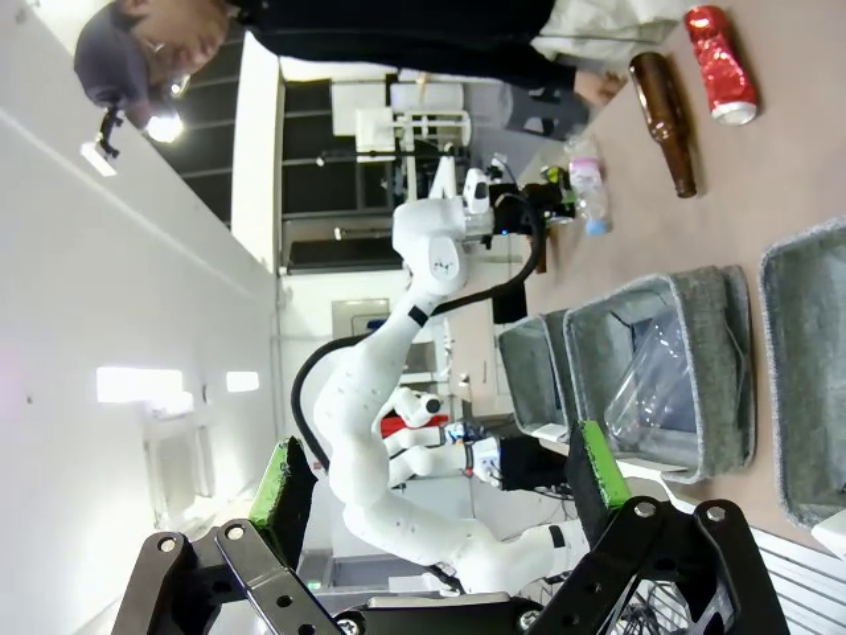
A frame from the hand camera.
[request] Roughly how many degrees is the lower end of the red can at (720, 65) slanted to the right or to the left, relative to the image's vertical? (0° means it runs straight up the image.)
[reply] 19° right
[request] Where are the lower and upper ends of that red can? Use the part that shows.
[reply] (739, 124) and (698, 6)
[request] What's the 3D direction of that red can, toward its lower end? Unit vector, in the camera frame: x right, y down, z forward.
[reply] [0.08, 0.99, -0.07]
